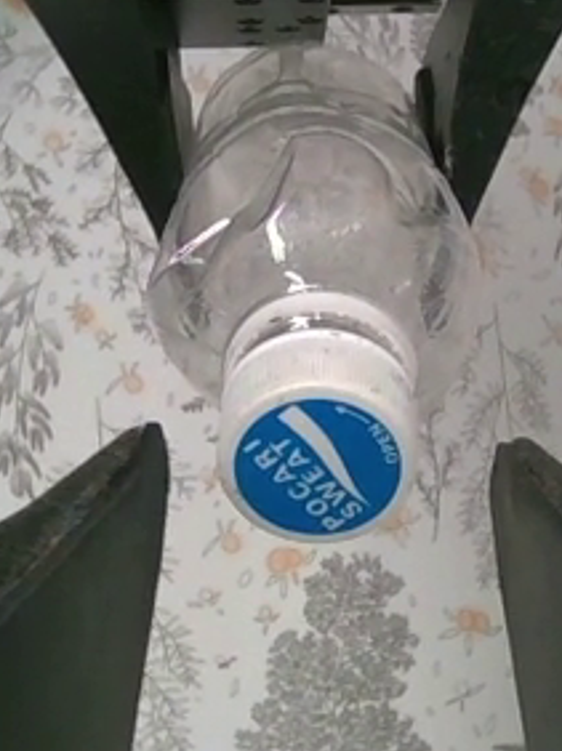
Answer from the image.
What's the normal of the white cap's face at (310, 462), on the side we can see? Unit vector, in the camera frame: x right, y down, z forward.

x=-0.03, y=0.51, z=-0.86

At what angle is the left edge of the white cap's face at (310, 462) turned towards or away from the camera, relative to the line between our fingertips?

1 degree towards

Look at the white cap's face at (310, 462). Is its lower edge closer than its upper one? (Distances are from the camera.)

No

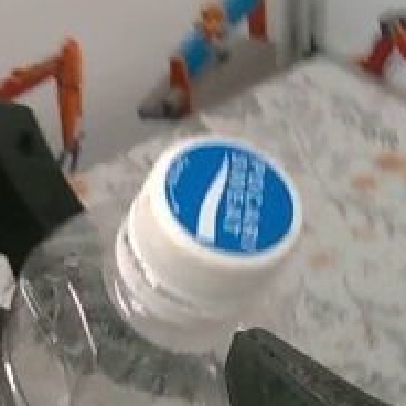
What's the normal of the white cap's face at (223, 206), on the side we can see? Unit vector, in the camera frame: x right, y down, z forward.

x=0.27, y=-0.44, z=-0.86

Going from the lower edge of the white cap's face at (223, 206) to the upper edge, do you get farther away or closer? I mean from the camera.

Farther away

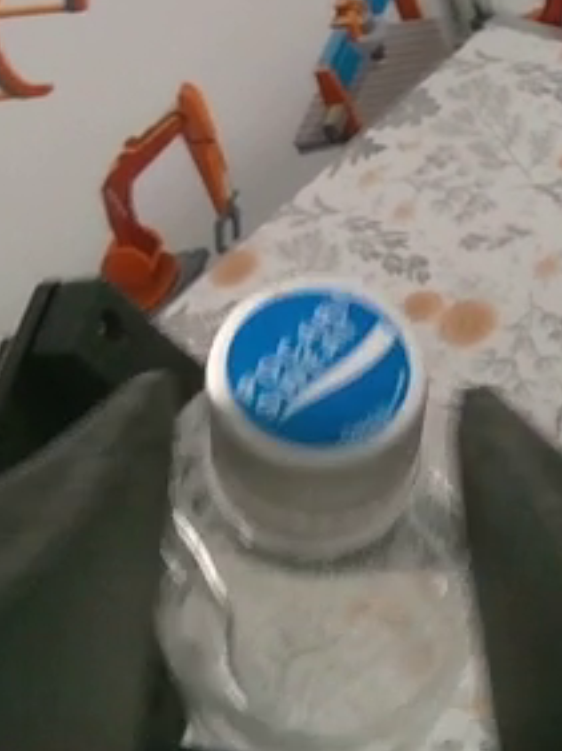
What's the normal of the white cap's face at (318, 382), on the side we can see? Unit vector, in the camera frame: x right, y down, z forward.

x=-0.01, y=-0.45, z=-0.89

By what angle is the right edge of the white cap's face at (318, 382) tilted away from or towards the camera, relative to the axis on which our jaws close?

2 degrees away

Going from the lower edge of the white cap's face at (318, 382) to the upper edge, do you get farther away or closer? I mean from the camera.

Farther away

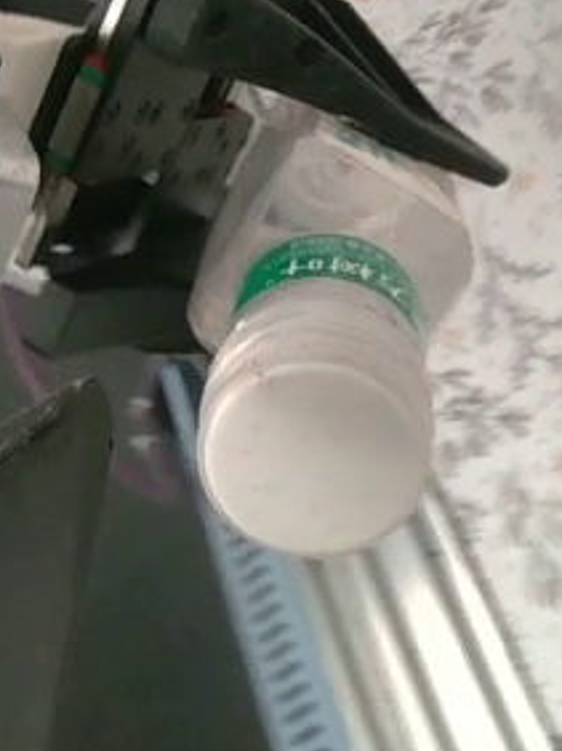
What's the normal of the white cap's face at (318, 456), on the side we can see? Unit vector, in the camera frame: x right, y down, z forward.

x=-0.02, y=0.42, z=-0.91

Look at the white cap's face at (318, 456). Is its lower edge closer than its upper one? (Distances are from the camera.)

No

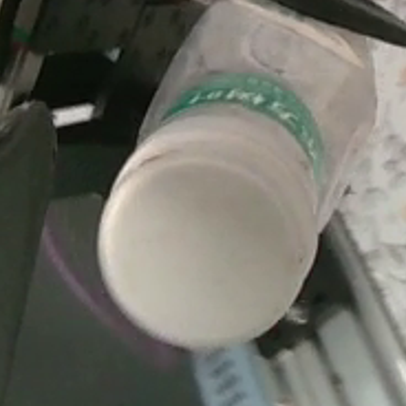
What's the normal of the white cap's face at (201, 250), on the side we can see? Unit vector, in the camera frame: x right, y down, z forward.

x=-0.07, y=0.27, z=-0.96

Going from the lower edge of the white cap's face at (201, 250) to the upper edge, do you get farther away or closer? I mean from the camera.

Closer

